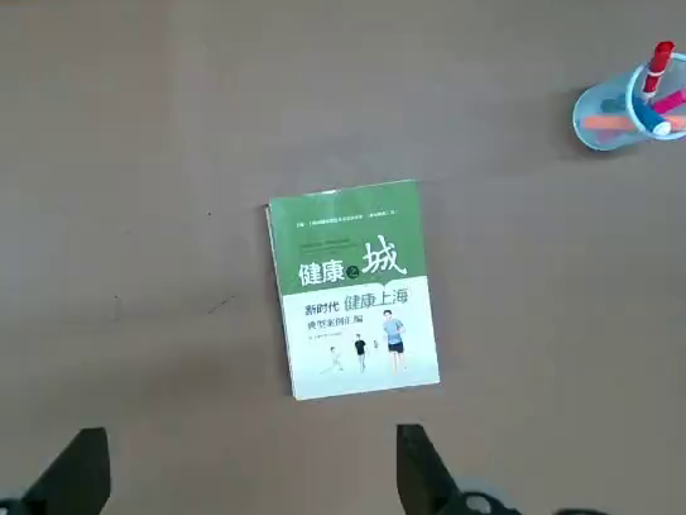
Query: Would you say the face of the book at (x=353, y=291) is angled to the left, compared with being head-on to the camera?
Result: Nope.
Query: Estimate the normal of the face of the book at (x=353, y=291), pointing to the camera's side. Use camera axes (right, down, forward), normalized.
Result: [0.13, 0.06, -0.99]
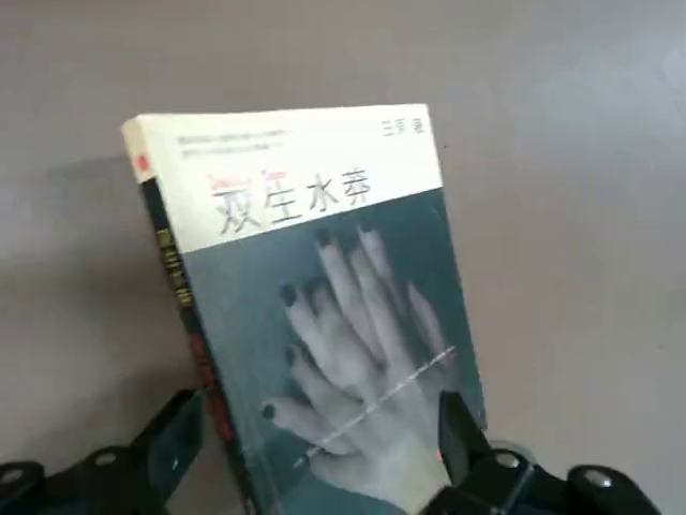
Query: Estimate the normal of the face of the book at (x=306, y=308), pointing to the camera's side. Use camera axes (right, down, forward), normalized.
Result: [0.66, -0.10, -0.75]
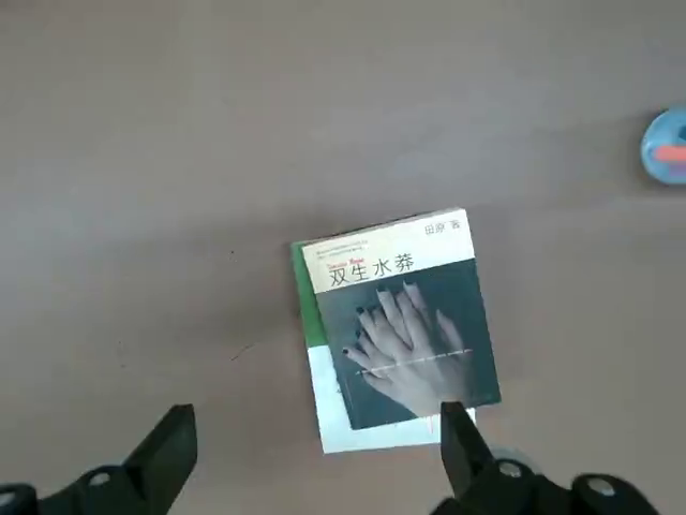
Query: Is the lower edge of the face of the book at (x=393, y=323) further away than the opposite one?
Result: Yep.
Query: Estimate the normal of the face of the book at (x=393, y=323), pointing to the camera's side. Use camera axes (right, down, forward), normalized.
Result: [-0.06, 0.19, -0.98]
